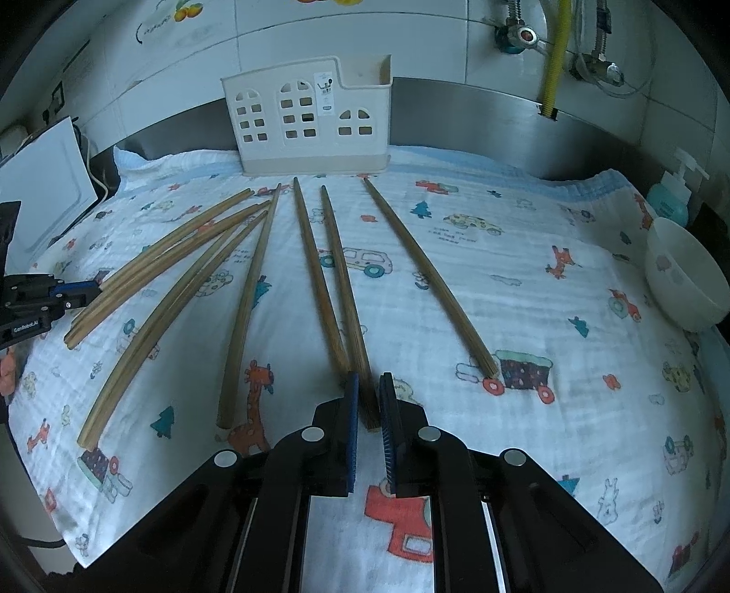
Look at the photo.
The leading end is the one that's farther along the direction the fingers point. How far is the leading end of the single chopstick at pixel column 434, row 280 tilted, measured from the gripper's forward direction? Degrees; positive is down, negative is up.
-34
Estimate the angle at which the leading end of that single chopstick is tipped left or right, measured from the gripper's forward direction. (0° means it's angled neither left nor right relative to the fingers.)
19° left.
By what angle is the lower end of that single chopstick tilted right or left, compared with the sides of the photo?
33° right.
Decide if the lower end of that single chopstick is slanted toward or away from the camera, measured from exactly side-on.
Toward the camera.
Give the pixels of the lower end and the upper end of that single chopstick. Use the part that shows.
column 494, row 380 and column 366, row 184
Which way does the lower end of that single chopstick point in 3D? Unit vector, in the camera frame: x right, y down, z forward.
[0.28, 0.70, -0.66]
